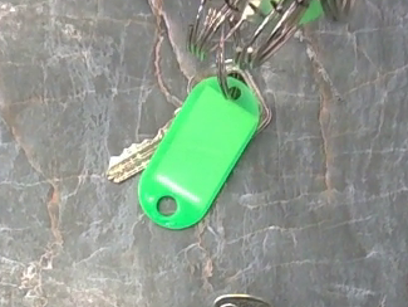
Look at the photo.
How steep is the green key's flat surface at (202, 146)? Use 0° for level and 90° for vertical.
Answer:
3°
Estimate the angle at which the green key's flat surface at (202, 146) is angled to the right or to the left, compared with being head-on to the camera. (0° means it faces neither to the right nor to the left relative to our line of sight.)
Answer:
3° to the left
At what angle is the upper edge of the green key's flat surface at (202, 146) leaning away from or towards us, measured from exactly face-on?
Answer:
5° away from us
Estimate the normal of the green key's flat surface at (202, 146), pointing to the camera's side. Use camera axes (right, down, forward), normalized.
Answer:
[-0.05, -0.07, -1.00]
